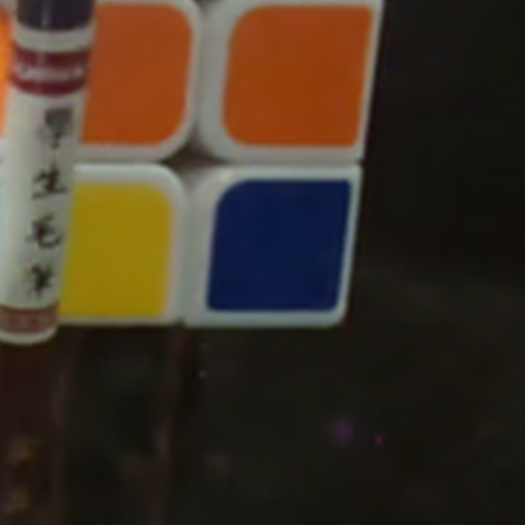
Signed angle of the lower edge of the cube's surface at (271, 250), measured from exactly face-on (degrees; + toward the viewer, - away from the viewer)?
-13
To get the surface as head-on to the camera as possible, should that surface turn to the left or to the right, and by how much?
turn it 17 deg left
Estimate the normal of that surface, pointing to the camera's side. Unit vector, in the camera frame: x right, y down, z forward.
[0.29, 0.23, -0.93]
